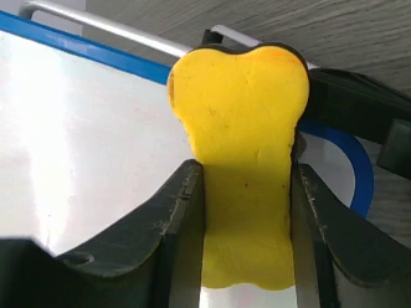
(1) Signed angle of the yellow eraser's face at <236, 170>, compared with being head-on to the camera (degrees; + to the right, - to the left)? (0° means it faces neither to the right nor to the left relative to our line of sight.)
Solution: -6
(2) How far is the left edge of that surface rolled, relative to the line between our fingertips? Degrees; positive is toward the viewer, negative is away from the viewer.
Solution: -3
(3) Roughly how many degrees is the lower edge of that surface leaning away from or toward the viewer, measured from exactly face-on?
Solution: 20 deg away
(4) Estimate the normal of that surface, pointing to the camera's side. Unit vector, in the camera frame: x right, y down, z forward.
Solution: (-0.16, 0.32, -0.94)
